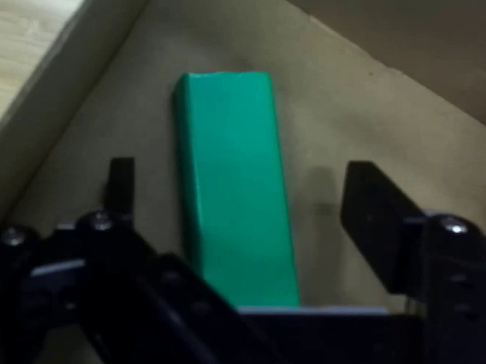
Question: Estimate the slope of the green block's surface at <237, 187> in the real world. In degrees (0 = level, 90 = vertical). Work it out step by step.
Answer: Normal (right, down, forward): x=0.25, y=-0.09, z=-0.96
Up: x=0.33, y=-0.12, z=-0.94
Result: 5 deg

